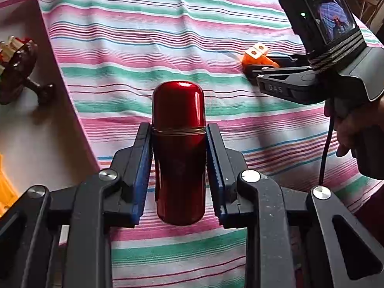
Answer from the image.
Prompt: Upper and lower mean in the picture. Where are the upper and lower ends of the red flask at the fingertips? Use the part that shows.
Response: (179, 80) and (181, 226)

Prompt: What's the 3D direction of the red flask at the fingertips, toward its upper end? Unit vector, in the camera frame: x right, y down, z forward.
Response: (-0.02, -1.00, -0.09)

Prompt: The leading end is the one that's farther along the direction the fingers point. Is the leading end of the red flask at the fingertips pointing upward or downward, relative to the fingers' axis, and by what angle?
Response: up by 61°

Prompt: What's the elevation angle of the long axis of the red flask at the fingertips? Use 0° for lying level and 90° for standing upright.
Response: 31°

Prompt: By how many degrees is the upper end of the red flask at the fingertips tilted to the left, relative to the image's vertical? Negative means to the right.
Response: 1

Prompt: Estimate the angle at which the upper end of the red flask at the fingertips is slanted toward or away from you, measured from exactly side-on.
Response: toward by 8°

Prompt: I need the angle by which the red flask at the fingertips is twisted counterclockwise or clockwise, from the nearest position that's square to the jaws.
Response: CCW by 1°

